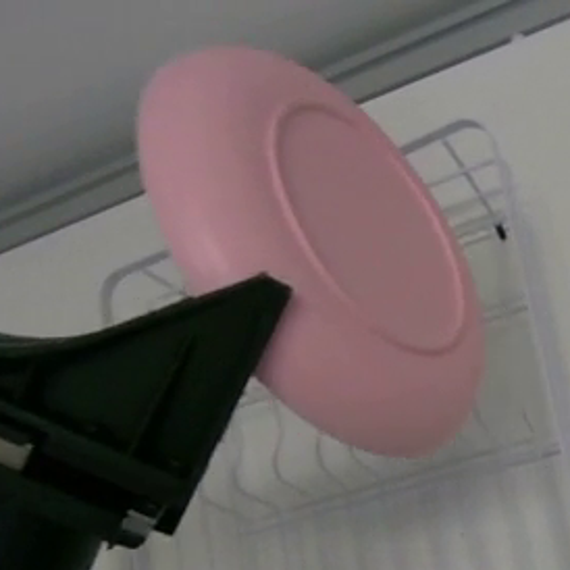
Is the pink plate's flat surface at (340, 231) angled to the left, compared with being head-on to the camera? No.
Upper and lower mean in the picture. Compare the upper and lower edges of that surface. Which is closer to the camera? The lower edge.
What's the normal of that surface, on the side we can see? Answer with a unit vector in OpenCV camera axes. (0.65, -0.47, -0.60)
